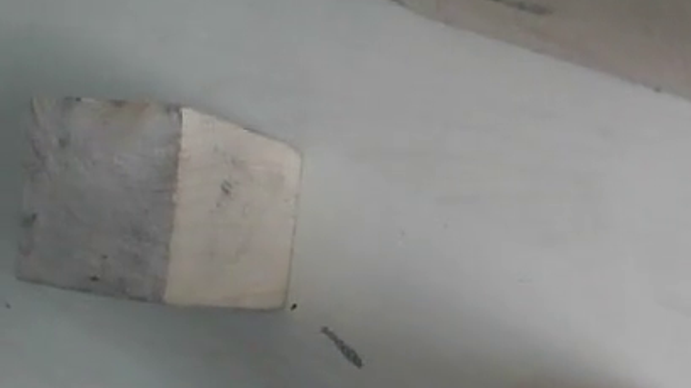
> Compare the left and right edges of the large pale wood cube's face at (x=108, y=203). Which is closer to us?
Right.
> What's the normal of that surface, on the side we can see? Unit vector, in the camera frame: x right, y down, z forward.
x=-0.50, y=-0.14, z=-0.85
